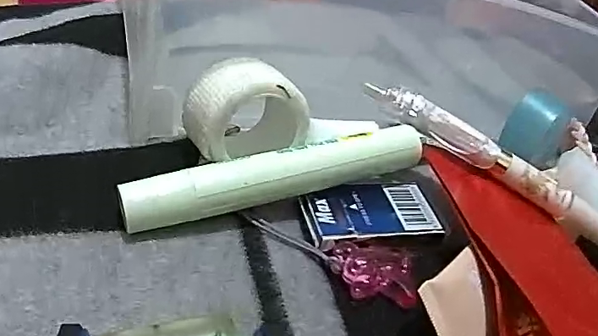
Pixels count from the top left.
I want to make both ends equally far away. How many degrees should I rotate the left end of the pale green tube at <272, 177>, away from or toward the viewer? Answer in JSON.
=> {"turn": "away", "degrees": 24}
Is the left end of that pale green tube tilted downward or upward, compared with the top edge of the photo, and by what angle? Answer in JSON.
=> {"direction": "down", "degrees": 13}
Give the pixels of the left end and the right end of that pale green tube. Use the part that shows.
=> <122, 212> and <421, 143>
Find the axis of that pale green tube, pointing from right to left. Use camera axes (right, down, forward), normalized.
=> [-0.88, 0.20, -0.42]
